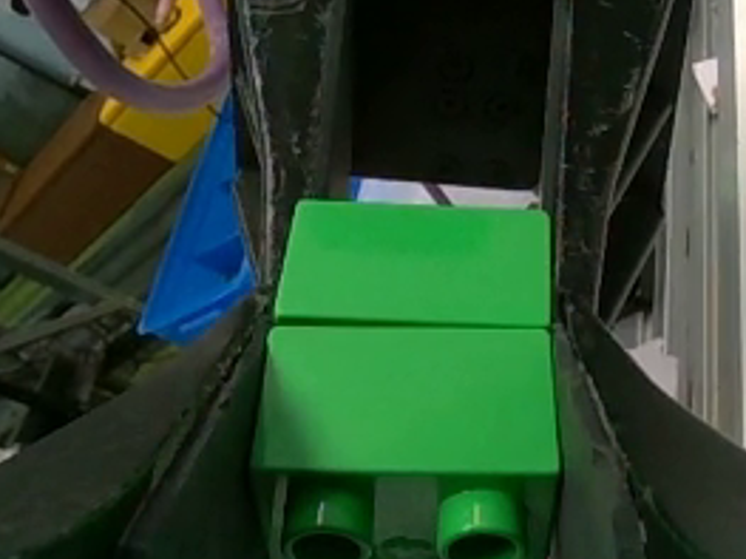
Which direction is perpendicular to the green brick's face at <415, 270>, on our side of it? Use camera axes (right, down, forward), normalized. x=-0.05, y=-0.66, z=-0.75
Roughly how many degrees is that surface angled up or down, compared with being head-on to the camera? up by 42 deg
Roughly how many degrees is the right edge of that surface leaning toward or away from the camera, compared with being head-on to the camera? toward by 2 deg
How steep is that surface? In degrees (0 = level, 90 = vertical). 50 deg
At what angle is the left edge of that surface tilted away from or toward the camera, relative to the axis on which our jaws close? 0 deg
